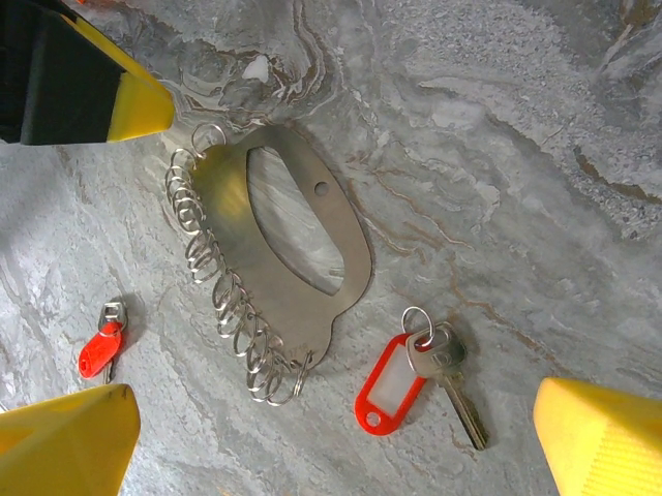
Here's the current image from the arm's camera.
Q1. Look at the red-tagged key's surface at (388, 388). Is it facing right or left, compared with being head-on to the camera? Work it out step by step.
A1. Normal (right, down, forward): [-0.37, -0.18, -0.91]
Result: Left.

